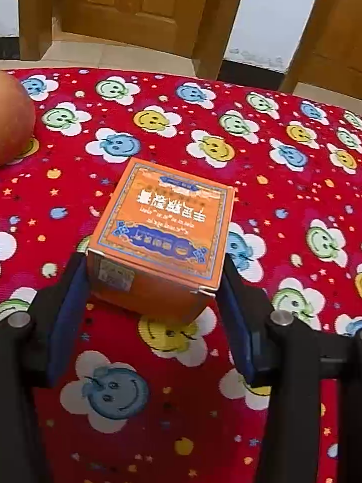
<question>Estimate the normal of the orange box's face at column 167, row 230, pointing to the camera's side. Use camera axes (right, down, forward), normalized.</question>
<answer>x=0.21, y=-0.48, z=-0.85</answer>
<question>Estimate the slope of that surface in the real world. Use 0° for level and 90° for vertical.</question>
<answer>2 degrees</answer>
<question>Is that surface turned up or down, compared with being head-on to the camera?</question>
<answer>Up</answer>
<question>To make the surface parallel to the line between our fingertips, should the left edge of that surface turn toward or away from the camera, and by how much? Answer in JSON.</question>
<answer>{"turn": "away", "degrees": 7}</answer>
